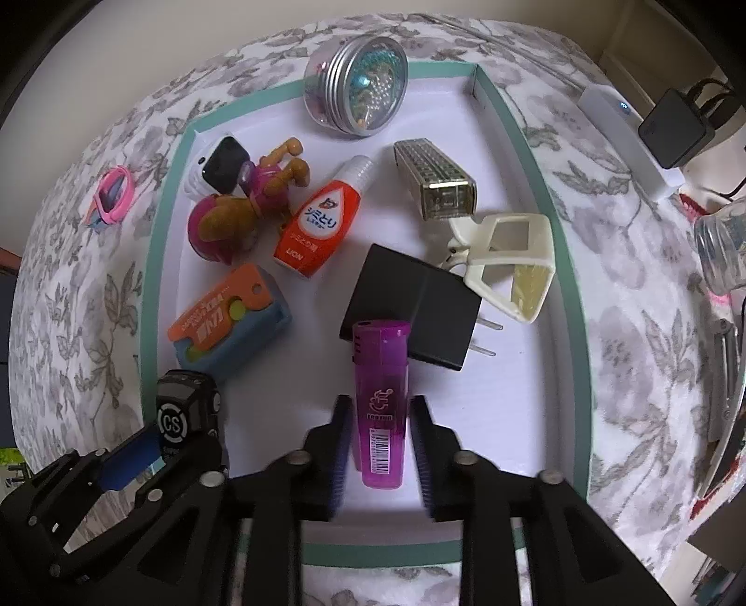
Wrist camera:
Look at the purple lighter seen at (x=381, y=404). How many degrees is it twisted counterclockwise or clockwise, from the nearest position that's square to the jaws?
1 degree CW
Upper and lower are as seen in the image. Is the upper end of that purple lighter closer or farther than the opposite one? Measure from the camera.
closer
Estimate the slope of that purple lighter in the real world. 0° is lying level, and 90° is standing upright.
23 degrees
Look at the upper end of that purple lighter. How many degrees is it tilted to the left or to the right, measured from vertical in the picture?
1 degree right
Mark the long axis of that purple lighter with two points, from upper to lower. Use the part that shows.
(x=383, y=319) and (x=379, y=489)
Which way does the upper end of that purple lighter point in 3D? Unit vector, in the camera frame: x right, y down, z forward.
[0.01, -0.98, -0.18]
